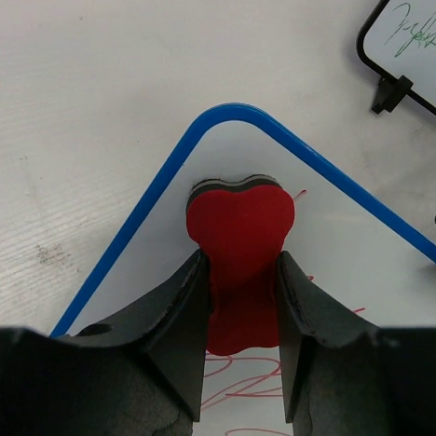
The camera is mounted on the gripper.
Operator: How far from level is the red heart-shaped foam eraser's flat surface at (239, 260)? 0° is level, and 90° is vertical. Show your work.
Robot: Normal (right, down, forward): (0.00, 0.40, -0.92)
Up: (0.28, -0.09, -0.96)
Result: 33°
